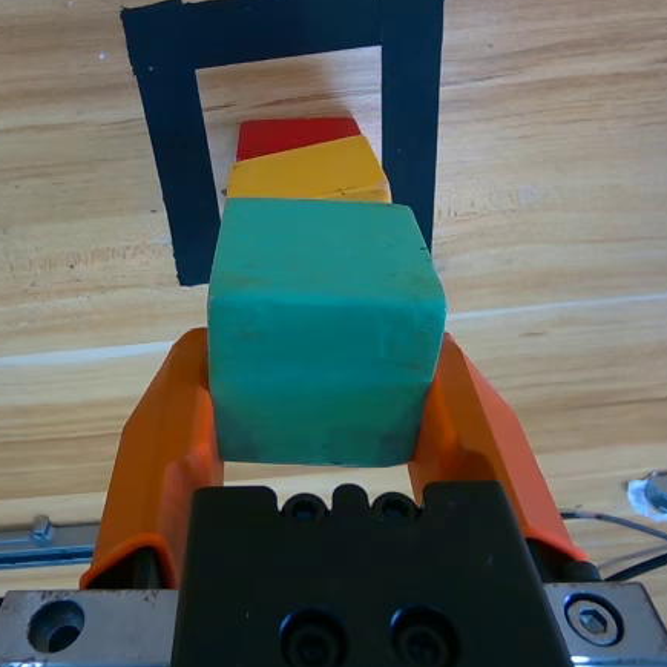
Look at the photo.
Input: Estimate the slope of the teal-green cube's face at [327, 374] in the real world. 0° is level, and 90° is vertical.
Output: 3 degrees
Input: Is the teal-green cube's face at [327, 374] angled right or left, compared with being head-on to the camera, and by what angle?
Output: right by 2 degrees
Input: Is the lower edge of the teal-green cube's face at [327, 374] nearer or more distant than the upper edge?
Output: more distant
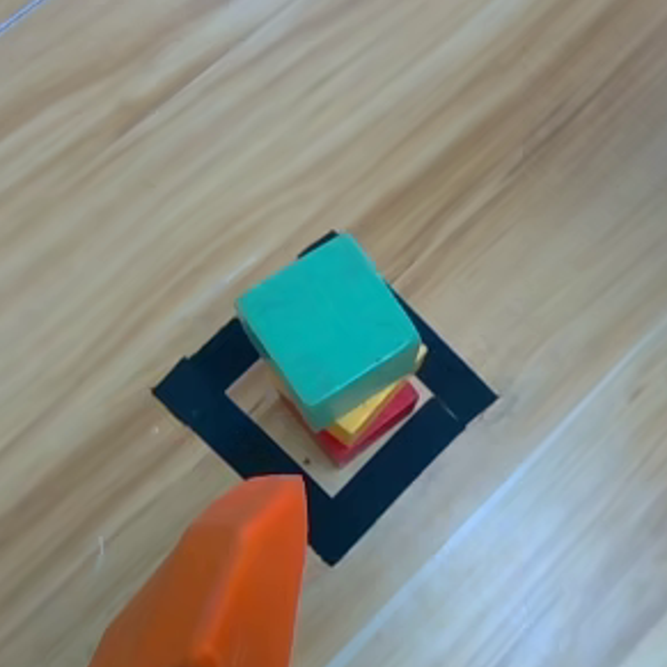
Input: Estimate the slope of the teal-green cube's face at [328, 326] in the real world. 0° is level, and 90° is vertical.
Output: 2 degrees
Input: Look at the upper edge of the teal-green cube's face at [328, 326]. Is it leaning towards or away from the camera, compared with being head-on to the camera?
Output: away from the camera
